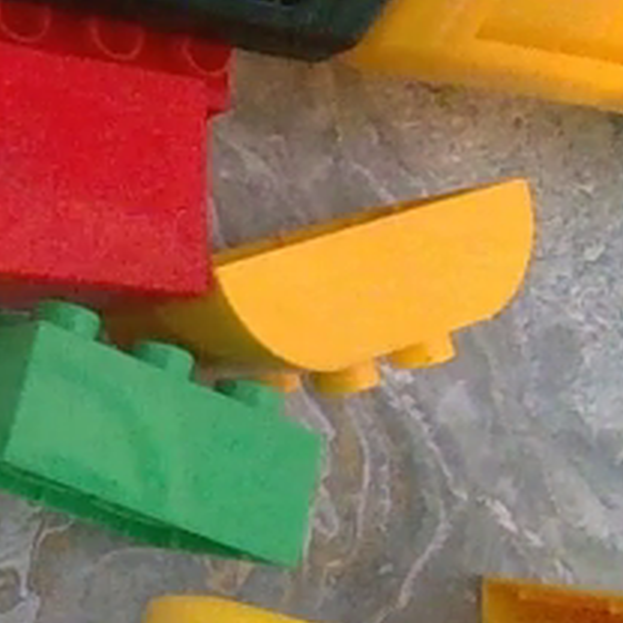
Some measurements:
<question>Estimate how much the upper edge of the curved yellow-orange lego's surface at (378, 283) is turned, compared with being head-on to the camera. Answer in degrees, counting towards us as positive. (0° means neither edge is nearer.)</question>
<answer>-8</answer>
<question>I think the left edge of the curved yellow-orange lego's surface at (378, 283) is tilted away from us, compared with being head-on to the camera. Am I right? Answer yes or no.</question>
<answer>No.</answer>
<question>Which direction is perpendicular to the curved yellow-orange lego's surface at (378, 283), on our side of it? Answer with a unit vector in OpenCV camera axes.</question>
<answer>x=0.69, y=-0.08, z=-0.72</answer>
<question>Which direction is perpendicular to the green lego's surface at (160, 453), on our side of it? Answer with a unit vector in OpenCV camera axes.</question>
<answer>x=0.67, y=-0.08, z=-0.74</answer>
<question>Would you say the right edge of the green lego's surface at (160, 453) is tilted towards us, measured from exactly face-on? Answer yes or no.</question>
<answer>No.</answer>
